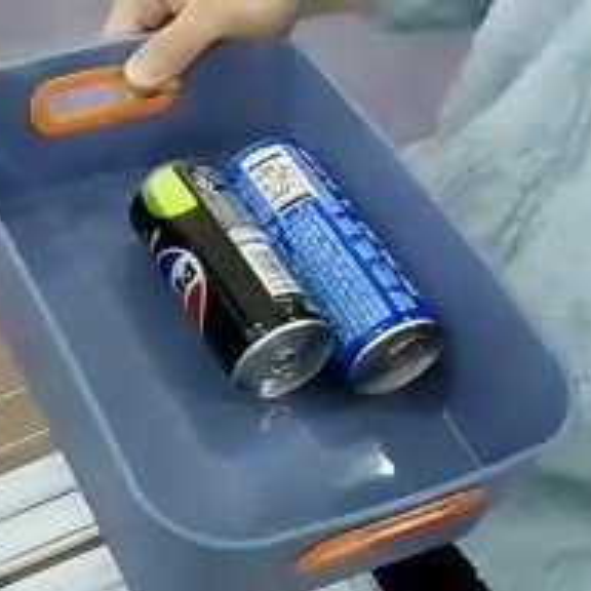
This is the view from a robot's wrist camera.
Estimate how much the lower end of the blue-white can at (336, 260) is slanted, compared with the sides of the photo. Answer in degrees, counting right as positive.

36

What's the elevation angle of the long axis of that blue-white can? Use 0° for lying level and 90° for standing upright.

0 degrees.

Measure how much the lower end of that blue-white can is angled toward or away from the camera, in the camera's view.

Toward the camera by 32 degrees.

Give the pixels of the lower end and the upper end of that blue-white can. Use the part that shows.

(418, 377) and (249, 146)

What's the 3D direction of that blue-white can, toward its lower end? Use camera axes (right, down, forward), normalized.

[0.48, 0.71, -0.52]

